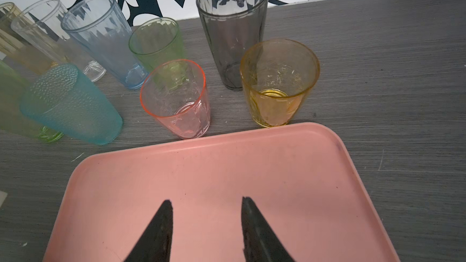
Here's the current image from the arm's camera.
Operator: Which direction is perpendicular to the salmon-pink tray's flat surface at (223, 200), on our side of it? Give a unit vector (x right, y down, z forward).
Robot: [-0.08, -0.42, -0.90]
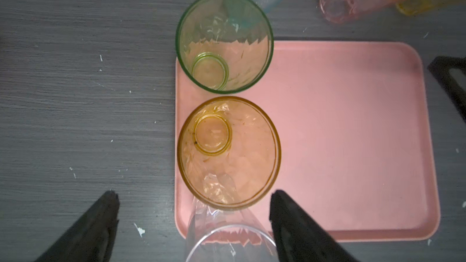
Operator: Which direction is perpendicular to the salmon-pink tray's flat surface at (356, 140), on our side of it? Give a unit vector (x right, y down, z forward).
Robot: [0.22, 0.07, -0.97]
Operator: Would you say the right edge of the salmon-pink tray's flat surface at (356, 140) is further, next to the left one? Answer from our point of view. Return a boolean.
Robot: true
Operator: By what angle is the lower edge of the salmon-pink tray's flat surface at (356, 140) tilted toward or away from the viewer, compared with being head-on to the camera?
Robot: away by 5°
